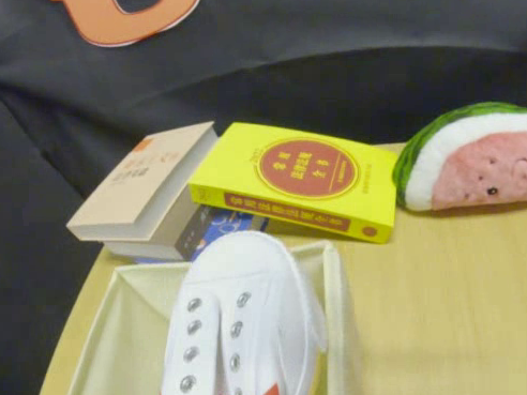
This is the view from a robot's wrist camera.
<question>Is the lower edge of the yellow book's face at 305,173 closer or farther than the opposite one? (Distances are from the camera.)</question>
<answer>Closer.</answer>
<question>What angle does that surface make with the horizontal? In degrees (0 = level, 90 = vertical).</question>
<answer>20 deg.</answer>
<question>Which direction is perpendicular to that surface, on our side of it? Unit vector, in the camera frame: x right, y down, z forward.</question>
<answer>(0.00, -0.69, -0.73)</answer>
